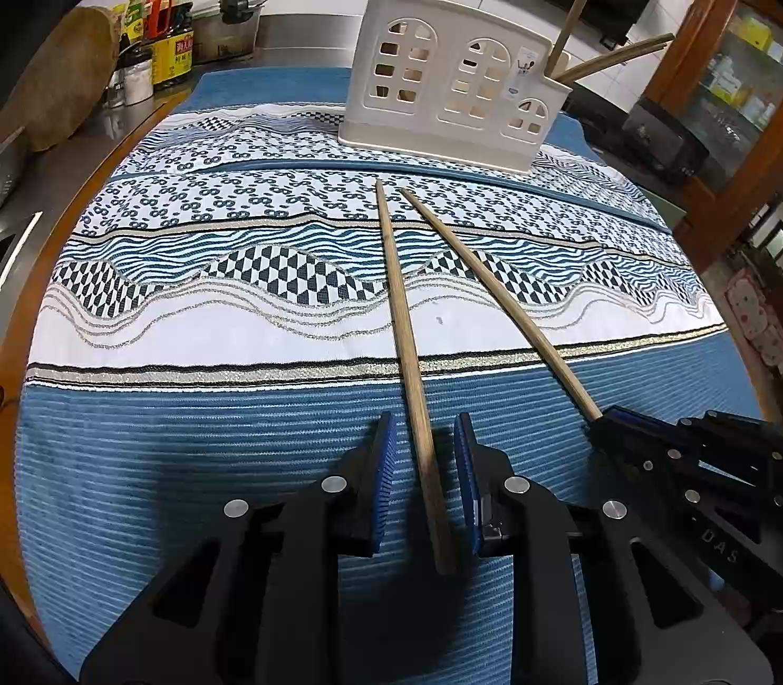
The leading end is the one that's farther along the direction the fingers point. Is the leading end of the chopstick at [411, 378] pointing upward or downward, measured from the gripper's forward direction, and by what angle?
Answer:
45 degrees up
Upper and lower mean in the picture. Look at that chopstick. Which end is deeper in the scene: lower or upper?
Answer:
Upper
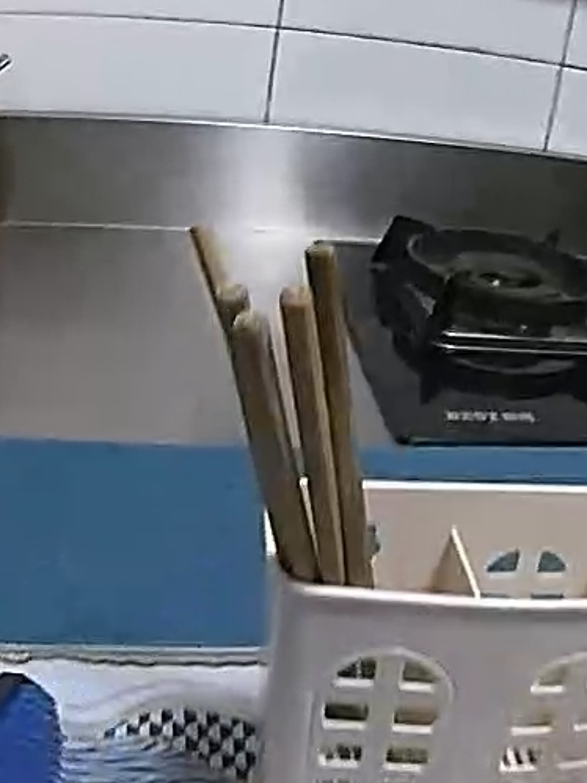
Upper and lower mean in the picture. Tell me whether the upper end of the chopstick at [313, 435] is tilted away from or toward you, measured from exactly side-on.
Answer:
Toward
